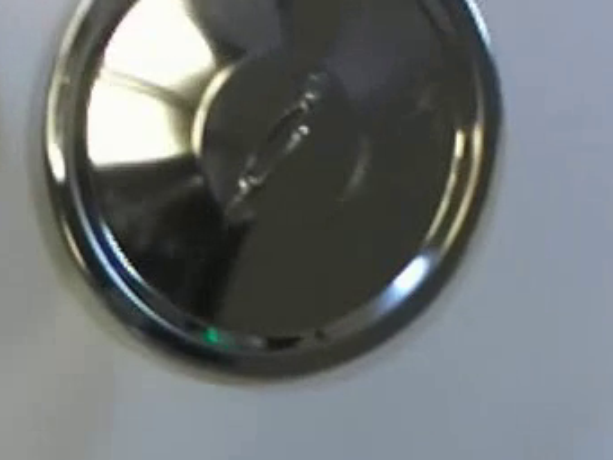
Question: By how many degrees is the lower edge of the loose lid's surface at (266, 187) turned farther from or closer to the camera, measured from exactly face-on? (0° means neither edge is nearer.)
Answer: Closer to the camera by 4°.

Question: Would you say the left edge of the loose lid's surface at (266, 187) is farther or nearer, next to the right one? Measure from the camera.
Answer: Nearer.

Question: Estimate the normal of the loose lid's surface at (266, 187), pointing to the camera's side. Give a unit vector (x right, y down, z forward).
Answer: (0.24, -0.03, -0.97)

